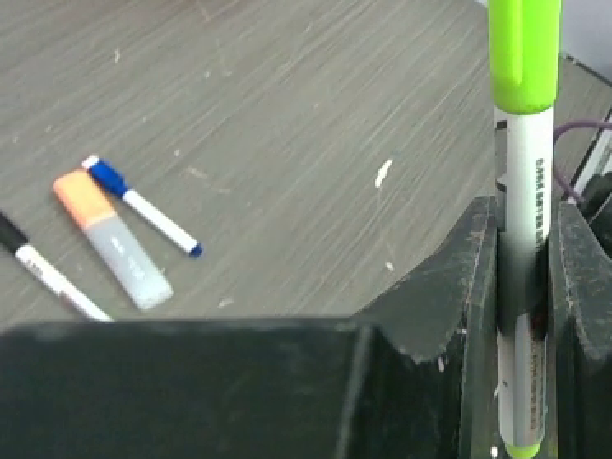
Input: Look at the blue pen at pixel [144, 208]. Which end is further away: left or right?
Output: the left end
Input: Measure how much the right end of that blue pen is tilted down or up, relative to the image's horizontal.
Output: 40 degrees down
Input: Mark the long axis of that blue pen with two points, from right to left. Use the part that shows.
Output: [200, 255] and [85, 159]
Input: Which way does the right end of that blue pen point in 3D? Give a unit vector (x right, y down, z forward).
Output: x=0.75, y=0.64, z=-0.19
